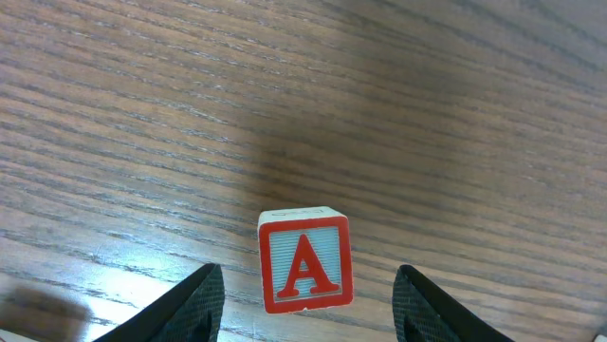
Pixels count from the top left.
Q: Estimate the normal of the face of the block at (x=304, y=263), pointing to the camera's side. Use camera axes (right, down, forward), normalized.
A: (0.13, 0.00, -0.99)
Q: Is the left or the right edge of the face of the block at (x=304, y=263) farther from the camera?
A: Right.
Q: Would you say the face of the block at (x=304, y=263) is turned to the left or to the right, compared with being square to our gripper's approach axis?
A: Right.
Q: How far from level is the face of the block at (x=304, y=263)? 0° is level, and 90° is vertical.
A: 0°.
